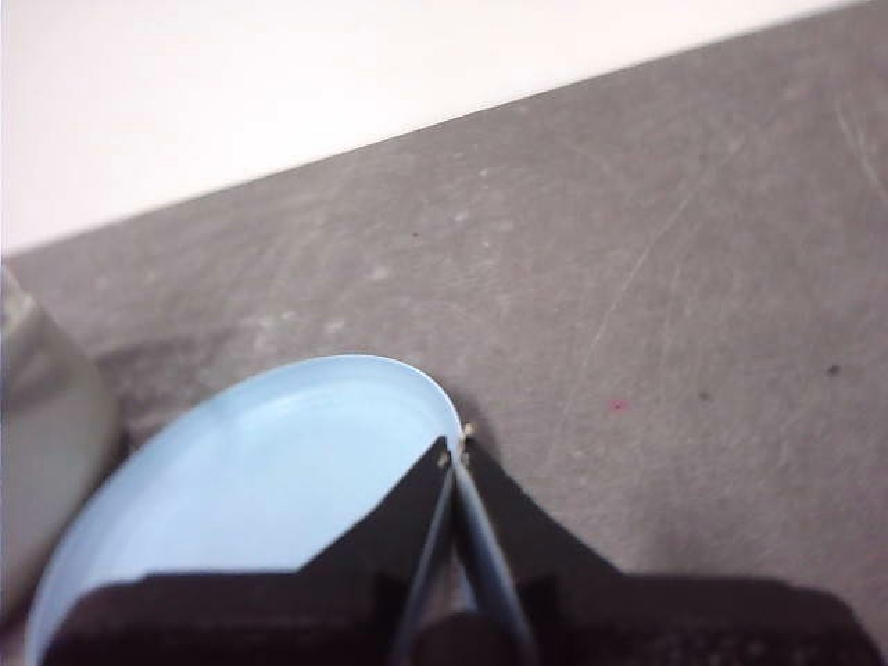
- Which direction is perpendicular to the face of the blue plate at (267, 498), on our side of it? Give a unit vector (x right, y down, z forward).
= (-0.31, -0.76, -0.57)
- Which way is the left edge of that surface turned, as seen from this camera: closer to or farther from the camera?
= Farther from the camera
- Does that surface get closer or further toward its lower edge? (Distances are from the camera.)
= Closer
